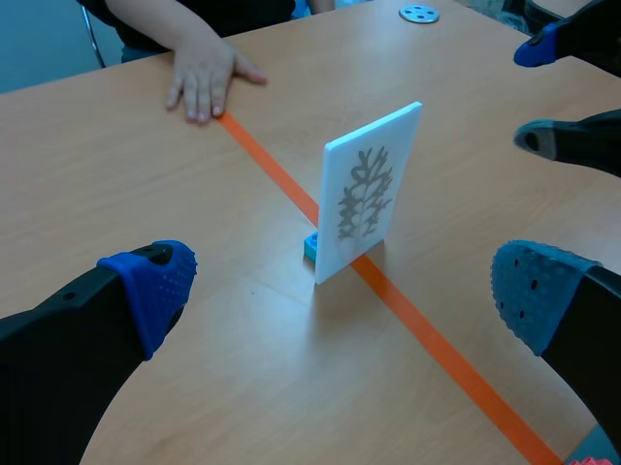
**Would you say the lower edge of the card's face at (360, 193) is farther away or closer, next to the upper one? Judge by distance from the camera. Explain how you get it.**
Normal (right, down, forward): [0.62, 0.60, -0.50]
Result: farther away

